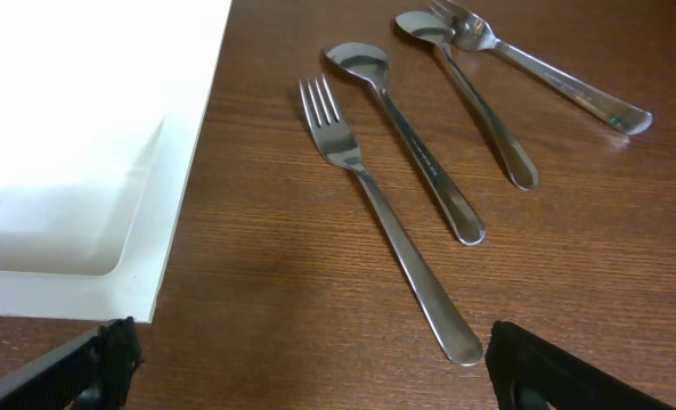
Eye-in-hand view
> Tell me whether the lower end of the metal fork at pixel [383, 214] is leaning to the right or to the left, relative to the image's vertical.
Right.
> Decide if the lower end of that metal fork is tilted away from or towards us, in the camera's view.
Towards.
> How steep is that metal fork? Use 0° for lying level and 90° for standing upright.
0°.
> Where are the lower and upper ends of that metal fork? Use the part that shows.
[474, 363] and [300, 81]
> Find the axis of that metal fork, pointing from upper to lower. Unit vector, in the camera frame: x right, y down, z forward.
[0.44, 0.80, -0.41]
